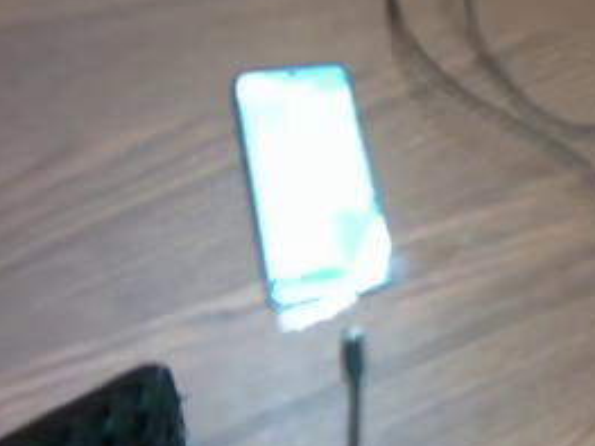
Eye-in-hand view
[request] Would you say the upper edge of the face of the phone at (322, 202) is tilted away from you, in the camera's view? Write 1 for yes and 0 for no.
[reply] 1
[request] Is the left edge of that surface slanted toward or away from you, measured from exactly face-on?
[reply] Toward
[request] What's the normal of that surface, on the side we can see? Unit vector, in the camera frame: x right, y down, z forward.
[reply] [0.11, -0.28, -0.95]
